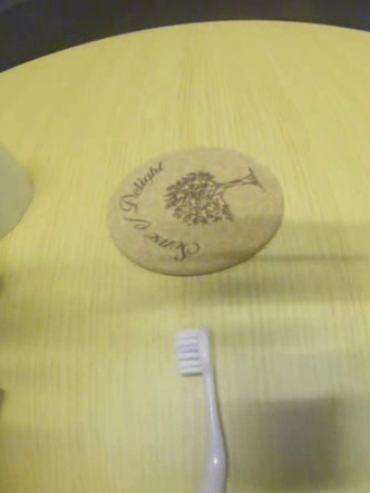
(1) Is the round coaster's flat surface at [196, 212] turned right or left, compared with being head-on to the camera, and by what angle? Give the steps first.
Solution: Normal (right, down, forward): (-0.13, -0.51, -0.85)
Result: left by 7°
